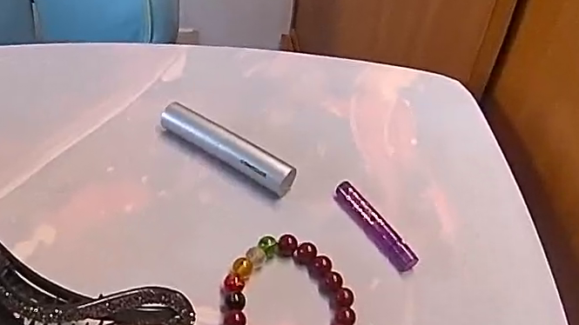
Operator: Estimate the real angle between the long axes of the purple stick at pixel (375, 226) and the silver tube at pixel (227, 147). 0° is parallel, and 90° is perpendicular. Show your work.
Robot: Ends: upper (338, 185); lower (411, 268)
Axis, lower to upper (right, down, forward): x=-0.61, y=-0.63, z=0.48
Other ends: right (291, 185); left (162, 111)
Other axis, left to right: x=0.83, y=0.47, z=-0.32
Result: 18 degrees
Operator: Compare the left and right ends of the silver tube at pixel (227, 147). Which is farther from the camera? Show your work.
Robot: Ends: right (291, 185); left (162, 111)
Axis, left to right (right, down, forward): x=0.83, y=0.47, z=-0.32
Result: The left end
